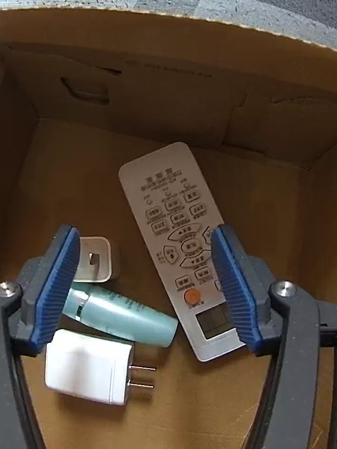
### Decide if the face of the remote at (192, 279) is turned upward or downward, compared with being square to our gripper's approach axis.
up

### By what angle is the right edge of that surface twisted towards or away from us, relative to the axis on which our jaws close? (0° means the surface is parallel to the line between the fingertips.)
towards by 3°

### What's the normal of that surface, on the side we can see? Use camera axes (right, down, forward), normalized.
x=0.01, y=0.00, z=-1.00

